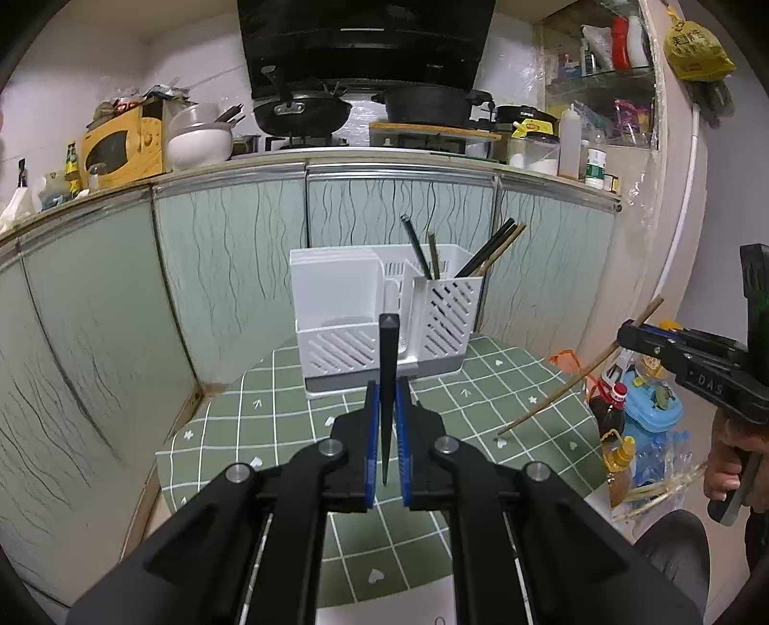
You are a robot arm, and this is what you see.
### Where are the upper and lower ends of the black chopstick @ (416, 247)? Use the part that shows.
(403, 214) and (429, 280)

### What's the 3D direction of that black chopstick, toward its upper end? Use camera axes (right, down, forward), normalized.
[-0.36, -0.55, -0.76]

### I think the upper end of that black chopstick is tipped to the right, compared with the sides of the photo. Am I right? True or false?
false

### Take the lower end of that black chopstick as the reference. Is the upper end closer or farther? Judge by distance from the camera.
closer

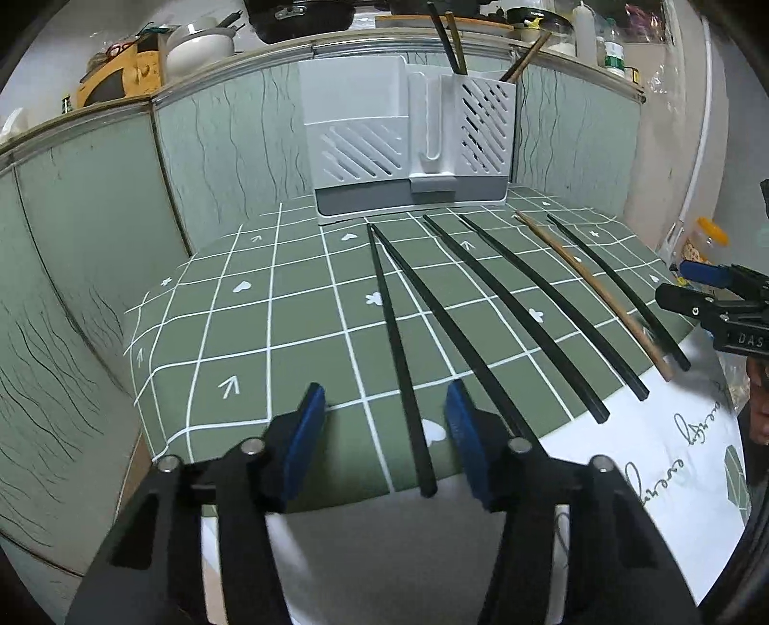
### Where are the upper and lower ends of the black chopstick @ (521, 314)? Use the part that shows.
(424, 217) and (606, 421)

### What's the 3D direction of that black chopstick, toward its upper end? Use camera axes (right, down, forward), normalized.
[-0.31, -0.63, 0.72]

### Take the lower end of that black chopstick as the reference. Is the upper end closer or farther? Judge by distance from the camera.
farther

